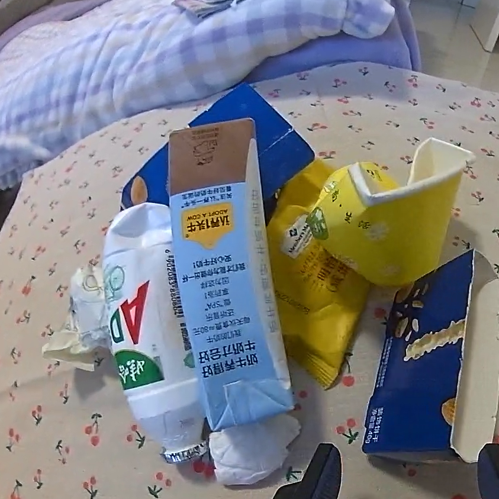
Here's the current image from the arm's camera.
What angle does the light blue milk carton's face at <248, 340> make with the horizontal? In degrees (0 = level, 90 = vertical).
36 deg.

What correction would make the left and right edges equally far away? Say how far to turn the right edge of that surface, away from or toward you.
Turn it 7 deg toward me.

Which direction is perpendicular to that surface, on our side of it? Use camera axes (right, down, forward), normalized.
(0.12, -0.15, -0.98)

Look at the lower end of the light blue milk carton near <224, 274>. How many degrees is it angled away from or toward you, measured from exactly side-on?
6 deg toward.

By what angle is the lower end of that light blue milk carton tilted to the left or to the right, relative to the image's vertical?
7 deg right.

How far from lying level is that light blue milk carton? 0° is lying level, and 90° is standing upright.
33 deg.

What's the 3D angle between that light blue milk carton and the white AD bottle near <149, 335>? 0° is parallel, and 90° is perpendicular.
6 deg.

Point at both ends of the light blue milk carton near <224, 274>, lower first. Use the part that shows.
<255, 426> and <215, 121>

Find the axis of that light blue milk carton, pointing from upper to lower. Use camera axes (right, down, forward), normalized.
(0.14, 0.98, -0.15)

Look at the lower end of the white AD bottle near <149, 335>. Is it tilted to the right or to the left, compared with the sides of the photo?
Right.

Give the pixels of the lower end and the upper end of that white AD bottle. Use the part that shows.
<185, 464> and <134, 203>

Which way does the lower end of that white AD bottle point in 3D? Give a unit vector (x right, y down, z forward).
(0.18, 0.95, -0.25)

